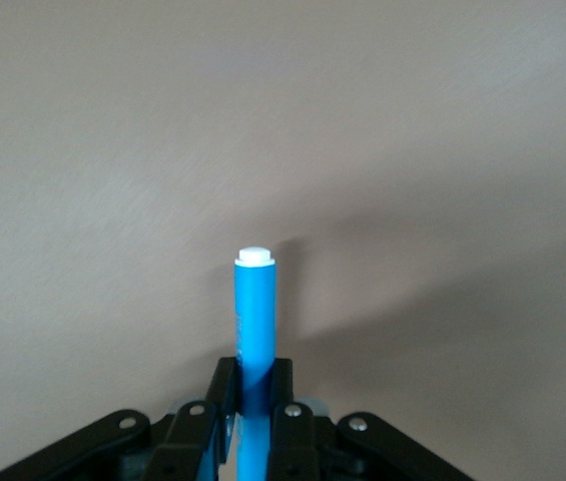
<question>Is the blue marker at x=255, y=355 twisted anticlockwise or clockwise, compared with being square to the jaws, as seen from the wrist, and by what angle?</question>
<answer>clockwise by 2 deg</answer>
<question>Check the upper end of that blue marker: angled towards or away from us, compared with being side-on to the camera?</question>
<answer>towards</answer>
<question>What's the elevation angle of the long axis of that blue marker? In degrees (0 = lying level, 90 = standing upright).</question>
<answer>1 deg</answer>
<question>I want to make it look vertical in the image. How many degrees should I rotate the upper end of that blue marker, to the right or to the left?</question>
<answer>turn it left by 1 deg</answer>
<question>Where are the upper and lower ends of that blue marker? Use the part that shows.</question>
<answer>x=256, y=247 and x=254, y=480</answer>
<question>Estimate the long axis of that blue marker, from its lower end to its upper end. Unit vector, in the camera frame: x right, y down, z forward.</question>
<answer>[0.02, -1.00, -0.07]</answer>
